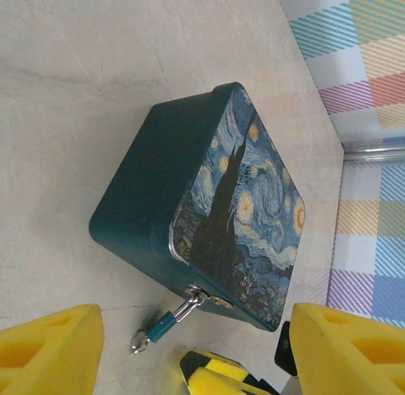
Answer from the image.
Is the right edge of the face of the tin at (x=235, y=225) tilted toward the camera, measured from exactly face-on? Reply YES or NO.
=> NO
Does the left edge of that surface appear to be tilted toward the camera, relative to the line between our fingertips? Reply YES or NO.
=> YES
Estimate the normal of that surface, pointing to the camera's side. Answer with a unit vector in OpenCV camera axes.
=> [0.81, 0.02, -0.59]
